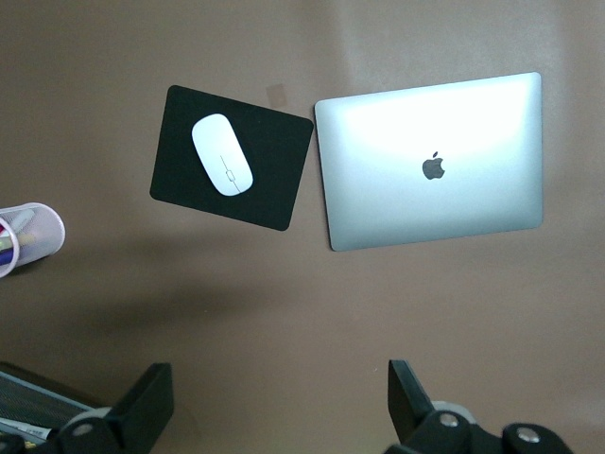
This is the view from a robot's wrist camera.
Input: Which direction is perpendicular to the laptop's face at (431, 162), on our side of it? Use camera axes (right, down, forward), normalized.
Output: [-0.03, 0.18, -0.98]
